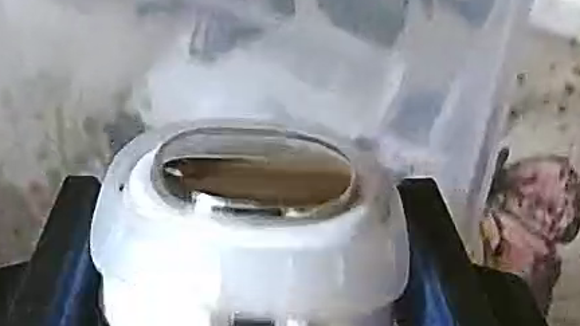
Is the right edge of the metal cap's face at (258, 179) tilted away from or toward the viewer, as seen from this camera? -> Away
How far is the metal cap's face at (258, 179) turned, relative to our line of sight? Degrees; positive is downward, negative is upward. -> -62
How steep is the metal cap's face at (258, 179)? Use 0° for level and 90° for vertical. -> 32°
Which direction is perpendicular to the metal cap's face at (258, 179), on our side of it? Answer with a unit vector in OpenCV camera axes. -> [0.09, -0.89, -0.45]
